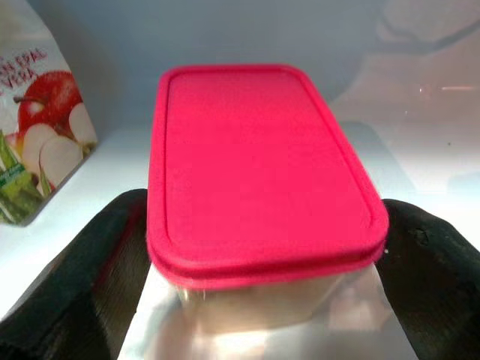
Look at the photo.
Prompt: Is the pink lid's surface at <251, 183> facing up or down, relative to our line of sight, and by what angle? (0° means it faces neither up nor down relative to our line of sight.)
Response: up by 43 degrees

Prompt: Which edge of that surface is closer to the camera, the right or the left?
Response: left

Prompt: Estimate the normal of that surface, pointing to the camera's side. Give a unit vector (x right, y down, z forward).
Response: (0.08, -0.68, -0.73)

